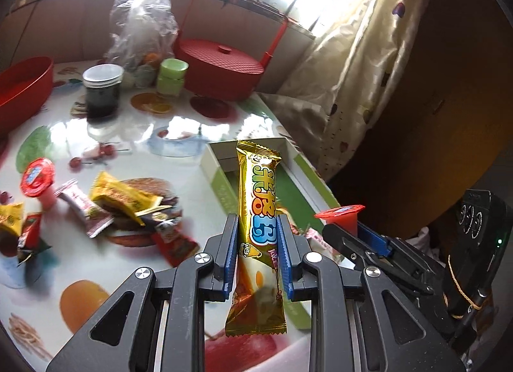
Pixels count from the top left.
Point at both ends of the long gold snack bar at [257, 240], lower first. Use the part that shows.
[256, 337] and [257, 141]
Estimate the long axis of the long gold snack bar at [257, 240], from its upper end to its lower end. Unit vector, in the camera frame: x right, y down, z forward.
x=-0.01, y=0.85, z=-0.53
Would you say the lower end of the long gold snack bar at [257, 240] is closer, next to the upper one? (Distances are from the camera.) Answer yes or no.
Yes.
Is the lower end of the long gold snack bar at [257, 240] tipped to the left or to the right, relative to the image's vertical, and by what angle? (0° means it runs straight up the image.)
0 degrees.
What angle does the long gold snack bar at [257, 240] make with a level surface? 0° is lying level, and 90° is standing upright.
7 degrees.
